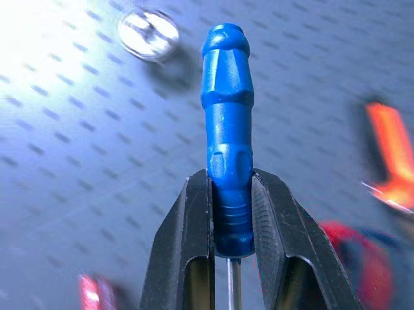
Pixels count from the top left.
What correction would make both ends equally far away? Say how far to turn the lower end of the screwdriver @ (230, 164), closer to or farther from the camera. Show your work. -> Ends: lower (236, 309); upper (224, 23)
Axis, upper to lower (right, down, forward): [0.03, 0.99, -0.15]
Result: Turn it 8° farther from the camera.
